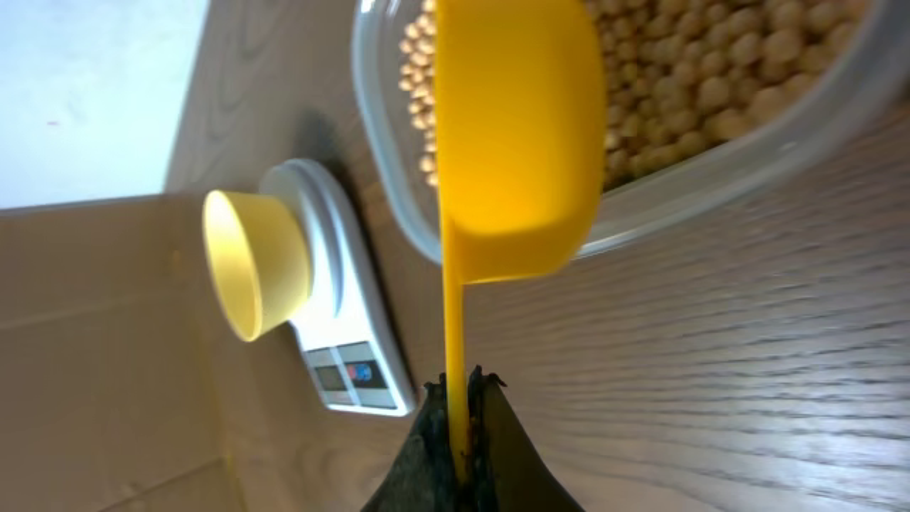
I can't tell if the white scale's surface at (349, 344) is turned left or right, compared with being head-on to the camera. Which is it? Left
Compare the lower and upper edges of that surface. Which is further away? The lower edge
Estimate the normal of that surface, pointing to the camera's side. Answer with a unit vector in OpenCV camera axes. x=-0.72, y=0.28, z=-0.64
